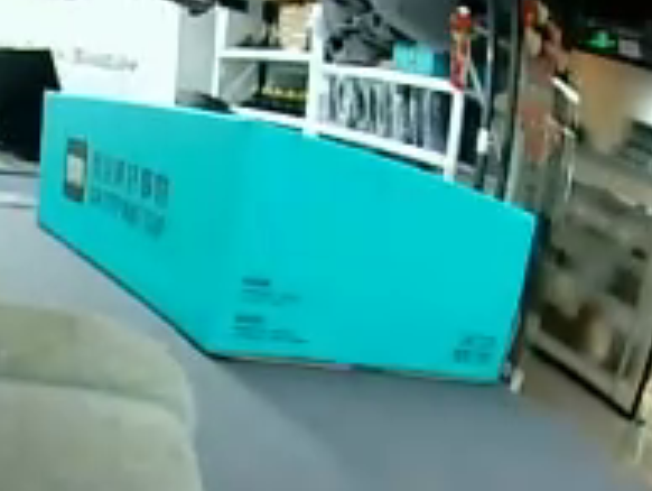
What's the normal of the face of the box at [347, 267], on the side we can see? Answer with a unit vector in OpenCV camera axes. [0.61, 0.26, -0.75]
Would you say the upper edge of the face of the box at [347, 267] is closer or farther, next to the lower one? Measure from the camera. Closer
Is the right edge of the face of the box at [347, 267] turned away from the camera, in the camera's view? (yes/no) Yes
